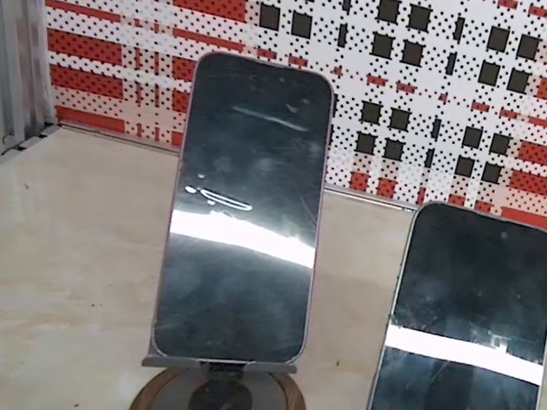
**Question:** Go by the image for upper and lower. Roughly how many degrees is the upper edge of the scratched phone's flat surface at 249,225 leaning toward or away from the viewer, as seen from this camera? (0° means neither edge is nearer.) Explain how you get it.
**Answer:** Normal (right, down, forward): x=0.02, y=-0.15, z=-0.99
Result: Away from the viewer by 7°

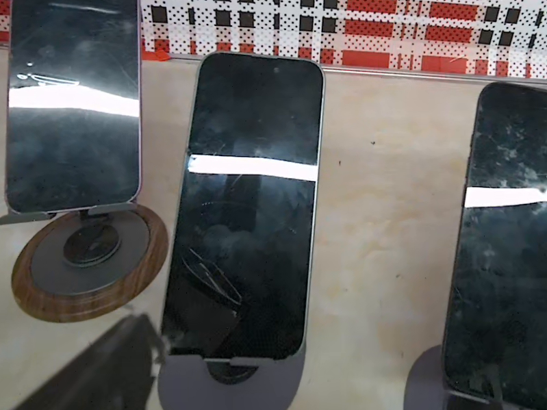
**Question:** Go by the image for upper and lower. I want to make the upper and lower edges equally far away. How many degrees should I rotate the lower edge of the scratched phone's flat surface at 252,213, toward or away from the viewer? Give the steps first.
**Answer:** Normal (right, down, forward): x=-0.09, y=0.00, z=-1.00
Result: Turn it toward the viewer by 1°

